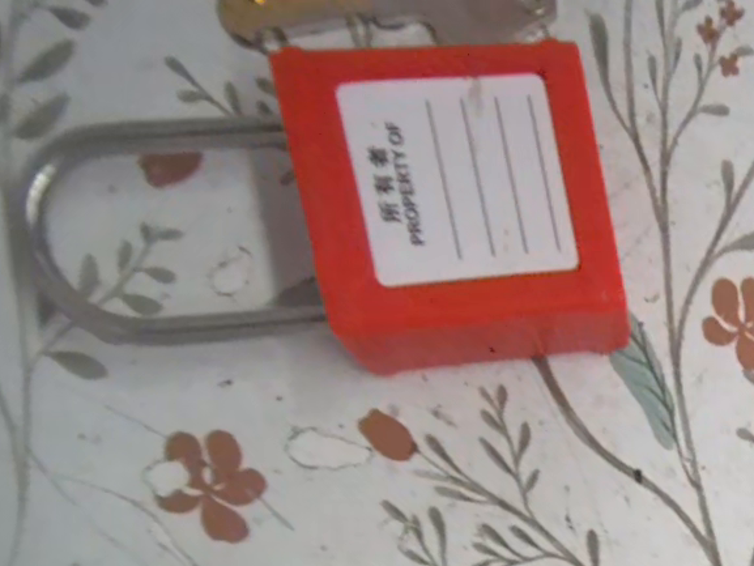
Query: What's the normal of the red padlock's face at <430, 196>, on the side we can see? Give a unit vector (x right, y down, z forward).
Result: [-0.22, -0.34, -0.92]
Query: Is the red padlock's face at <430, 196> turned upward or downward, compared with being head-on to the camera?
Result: Up.
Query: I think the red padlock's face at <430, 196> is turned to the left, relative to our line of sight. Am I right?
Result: Yes.
